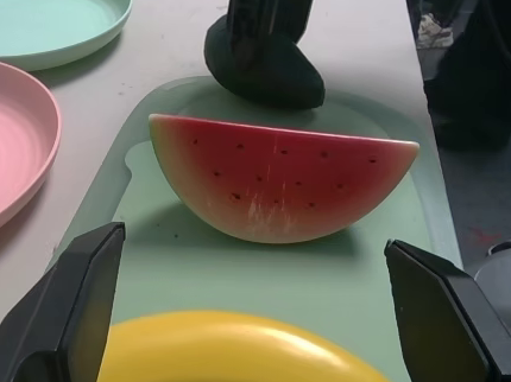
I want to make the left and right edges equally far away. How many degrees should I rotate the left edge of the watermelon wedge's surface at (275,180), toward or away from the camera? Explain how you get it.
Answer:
Normal (right, down, forward): x=0.02, y=0.38, z=-0.93
Result: Turn it 4° away from the camera.
